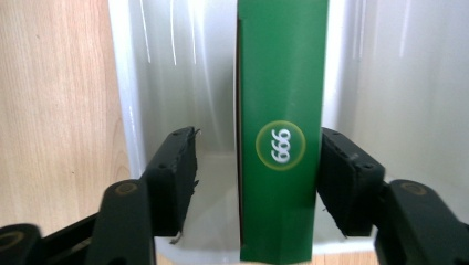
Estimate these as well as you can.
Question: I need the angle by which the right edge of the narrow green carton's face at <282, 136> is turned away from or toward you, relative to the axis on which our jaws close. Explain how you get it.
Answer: Normal (right, down, forward): [-0.01, 0.20, -0.98]
Line between the fingertips: [1.00, 0.01, 0.01]
Result: 1° toward

